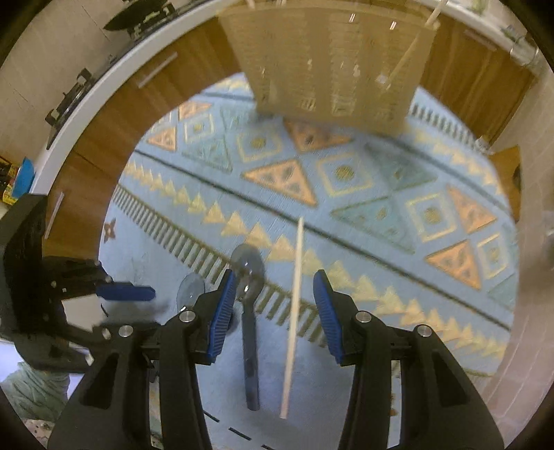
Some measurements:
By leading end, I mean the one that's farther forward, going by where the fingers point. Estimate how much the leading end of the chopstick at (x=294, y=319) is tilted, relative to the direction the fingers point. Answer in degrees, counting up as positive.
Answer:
59
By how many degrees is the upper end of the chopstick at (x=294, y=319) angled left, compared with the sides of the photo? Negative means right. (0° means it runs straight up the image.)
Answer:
-5
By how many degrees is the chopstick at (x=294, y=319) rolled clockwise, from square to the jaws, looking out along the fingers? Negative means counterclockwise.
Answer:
5
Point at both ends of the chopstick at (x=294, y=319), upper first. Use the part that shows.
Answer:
(x=301, y=217) and (x=282, y=419)
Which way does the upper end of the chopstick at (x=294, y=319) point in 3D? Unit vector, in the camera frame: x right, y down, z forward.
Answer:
x=0.08, y=-0.96, z=0.27
